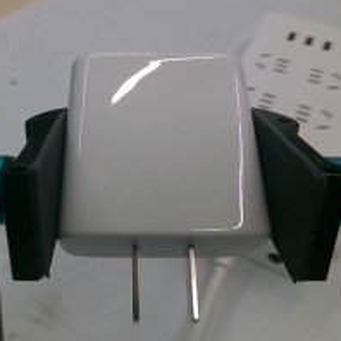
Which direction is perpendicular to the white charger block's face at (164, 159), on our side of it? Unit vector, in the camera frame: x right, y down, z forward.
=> [0.09, -0.37, -0.92]
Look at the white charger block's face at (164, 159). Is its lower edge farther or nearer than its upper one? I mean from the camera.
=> Nearer.
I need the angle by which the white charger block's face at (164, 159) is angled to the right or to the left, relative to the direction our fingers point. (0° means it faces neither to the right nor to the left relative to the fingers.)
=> 1 deg to the left.
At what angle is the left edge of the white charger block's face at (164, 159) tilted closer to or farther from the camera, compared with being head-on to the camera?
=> 5 deg closer to the camera.
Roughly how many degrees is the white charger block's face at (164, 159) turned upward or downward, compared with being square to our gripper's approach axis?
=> 45 deg upward.
